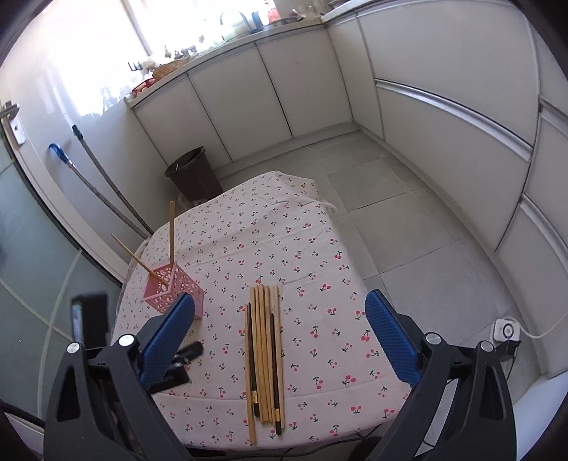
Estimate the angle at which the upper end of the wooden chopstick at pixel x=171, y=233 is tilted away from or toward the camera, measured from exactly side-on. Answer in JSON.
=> {"direction": "toward", "degrees": 13}
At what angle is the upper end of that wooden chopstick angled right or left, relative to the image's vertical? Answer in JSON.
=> {"direction": "none", "degrees": 0}
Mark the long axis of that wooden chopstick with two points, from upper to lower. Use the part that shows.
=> x=172, y=201 and x=172, y=265
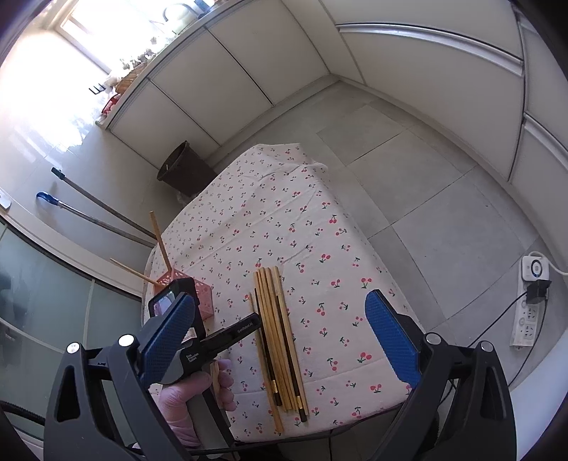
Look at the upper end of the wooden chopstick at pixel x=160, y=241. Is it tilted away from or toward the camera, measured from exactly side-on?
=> Toward.
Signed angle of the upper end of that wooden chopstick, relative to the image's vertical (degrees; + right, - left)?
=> -18
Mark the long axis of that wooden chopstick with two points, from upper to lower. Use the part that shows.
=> x=151, y=210 and x=170, y=271
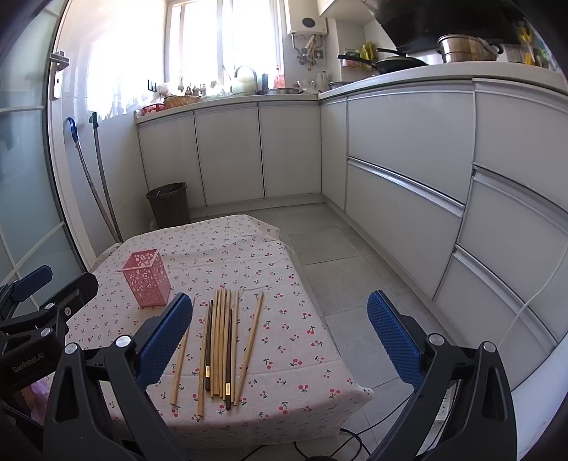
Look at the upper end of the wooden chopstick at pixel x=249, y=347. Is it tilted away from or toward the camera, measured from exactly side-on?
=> Away.
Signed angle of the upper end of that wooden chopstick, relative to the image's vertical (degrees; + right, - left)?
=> 13
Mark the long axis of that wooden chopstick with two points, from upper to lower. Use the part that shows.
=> x=262, y=291 and x=236, y=402
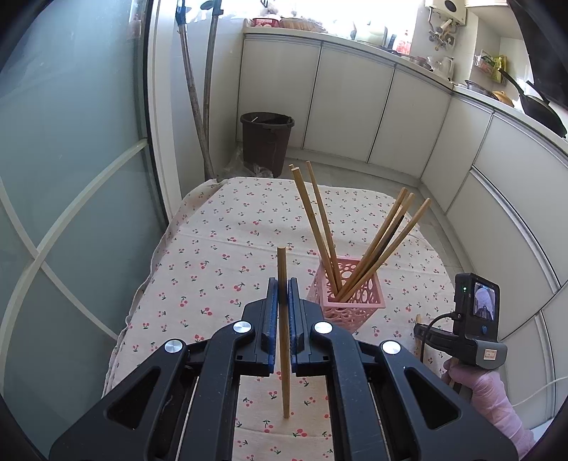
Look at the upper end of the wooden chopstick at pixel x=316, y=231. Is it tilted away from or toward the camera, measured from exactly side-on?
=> Toward.
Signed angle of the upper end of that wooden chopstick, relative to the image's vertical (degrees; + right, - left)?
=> -18
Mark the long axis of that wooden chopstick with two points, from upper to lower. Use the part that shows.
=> x=294, y=167 and x=336, y=295
